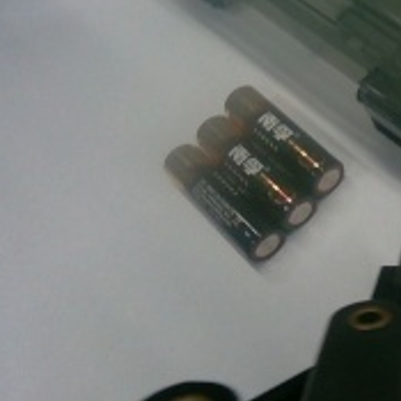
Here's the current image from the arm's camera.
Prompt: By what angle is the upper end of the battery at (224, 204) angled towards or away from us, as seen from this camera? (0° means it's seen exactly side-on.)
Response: away from us by 37°

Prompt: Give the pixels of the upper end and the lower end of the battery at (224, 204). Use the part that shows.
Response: (172, 150) and (272, 253)

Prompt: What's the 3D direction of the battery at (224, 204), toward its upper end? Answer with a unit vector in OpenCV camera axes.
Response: x=-0.51, y=-0.60, z=0.62

